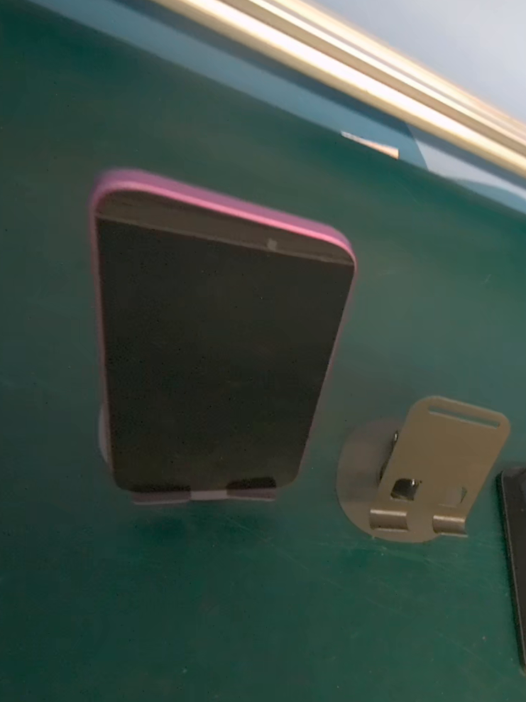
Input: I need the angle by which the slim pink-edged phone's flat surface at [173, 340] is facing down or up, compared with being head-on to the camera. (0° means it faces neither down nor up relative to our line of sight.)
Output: down by 42 deg
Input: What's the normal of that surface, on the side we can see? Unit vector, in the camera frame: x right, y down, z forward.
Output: (-0.02, 0.67, -0.74)
